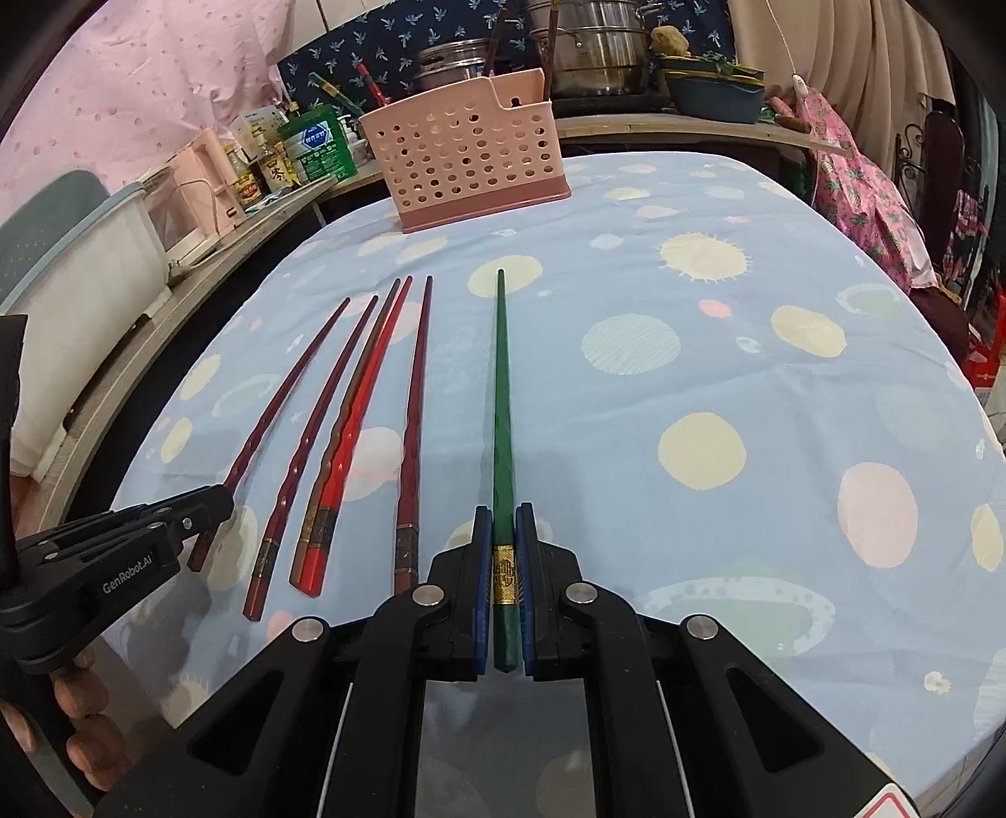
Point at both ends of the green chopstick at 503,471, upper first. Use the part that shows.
500,269 and 507,672

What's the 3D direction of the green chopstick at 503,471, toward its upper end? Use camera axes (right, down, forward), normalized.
x=-0.01, y=-0.66, z=0.75

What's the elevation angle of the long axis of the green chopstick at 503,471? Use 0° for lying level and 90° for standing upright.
6°.

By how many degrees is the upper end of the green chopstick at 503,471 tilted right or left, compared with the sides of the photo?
1° left.

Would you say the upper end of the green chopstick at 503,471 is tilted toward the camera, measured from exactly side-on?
No.

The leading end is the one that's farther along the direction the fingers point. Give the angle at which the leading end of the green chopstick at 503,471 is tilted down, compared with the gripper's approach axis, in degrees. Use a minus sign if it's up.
-28

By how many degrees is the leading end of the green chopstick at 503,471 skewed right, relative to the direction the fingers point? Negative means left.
-1

